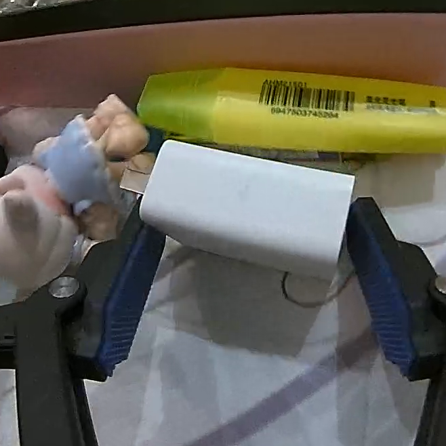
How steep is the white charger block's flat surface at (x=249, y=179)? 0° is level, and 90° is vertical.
8°.
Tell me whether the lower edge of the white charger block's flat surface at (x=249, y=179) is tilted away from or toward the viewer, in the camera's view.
Toward the viewer.
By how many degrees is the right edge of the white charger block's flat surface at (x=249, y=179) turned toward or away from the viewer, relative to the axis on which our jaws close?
5° toward the viewer.
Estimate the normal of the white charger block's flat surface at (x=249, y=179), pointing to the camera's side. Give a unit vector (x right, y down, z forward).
x=-0.15, y=-0.33, z=-0.93
